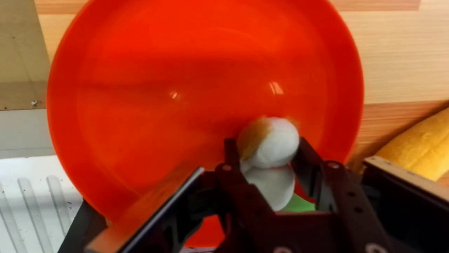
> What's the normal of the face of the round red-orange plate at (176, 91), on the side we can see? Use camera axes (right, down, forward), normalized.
x=0.10, y=0.40, z=-0.91
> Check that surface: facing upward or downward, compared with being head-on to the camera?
down
